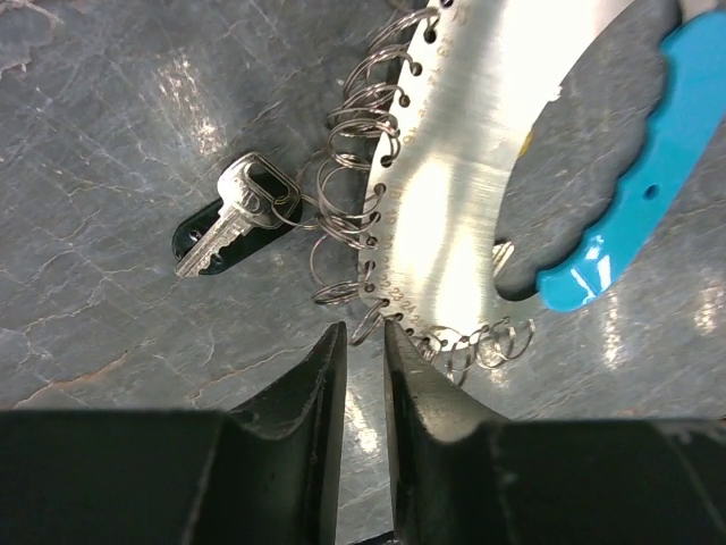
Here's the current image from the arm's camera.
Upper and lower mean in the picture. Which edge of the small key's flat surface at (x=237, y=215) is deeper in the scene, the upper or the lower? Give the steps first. Normal (right, down, forward): (0.07, 0.50, -0.86)
Result: lower
